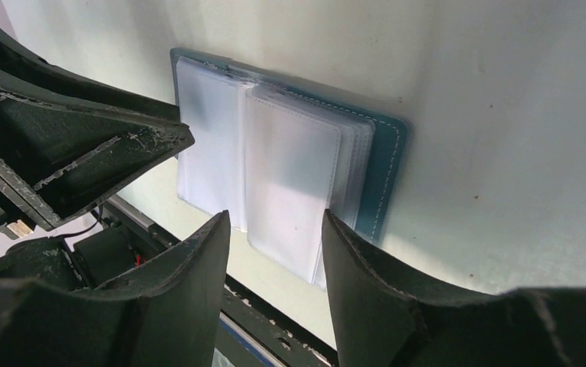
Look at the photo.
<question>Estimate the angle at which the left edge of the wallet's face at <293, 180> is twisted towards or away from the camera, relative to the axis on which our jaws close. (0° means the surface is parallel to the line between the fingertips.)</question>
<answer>46° away from the camera</answer>
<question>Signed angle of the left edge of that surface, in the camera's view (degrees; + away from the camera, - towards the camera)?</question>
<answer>46</answer>
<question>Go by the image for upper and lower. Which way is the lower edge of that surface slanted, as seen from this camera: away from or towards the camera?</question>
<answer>away from the camera</answer>
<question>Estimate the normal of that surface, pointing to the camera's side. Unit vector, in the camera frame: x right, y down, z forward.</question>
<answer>x=-0.69, y=0.32, z=-0.66</answer>
